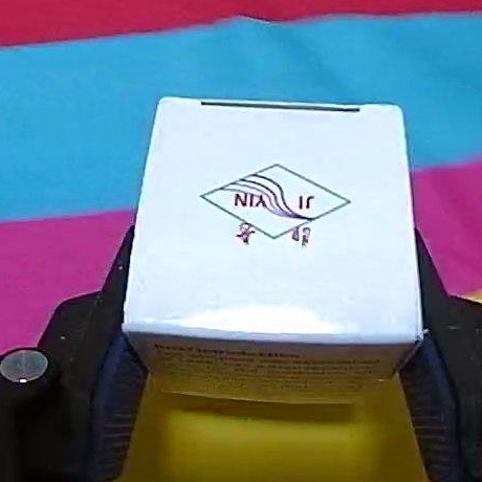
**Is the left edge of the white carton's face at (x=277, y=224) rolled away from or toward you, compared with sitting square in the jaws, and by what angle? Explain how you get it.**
Normal (right, down, forward): x=-0.04, y=-0.34, z=-0.94
Line between the fingertips: x=1.00, y=0.01, z=-0.03
Result: 1° away.

